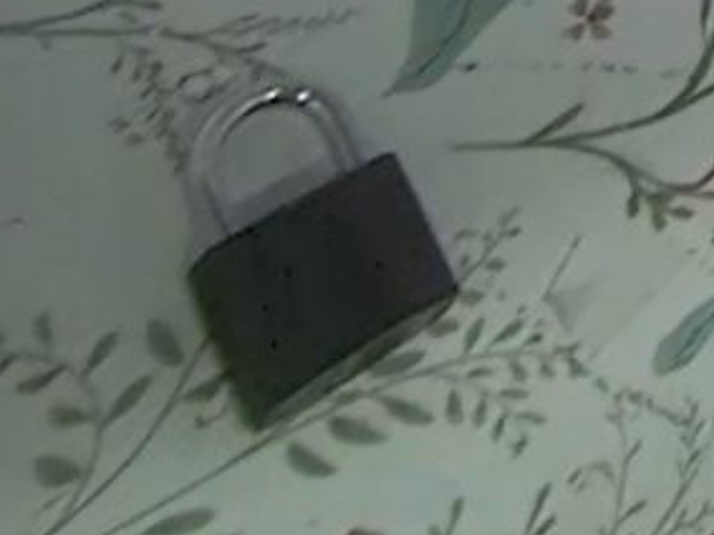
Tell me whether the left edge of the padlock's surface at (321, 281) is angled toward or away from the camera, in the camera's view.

toward

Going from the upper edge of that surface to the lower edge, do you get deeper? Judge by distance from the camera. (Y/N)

N

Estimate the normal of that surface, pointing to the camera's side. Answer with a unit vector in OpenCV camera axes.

[0.23, -0.38, -0.89]

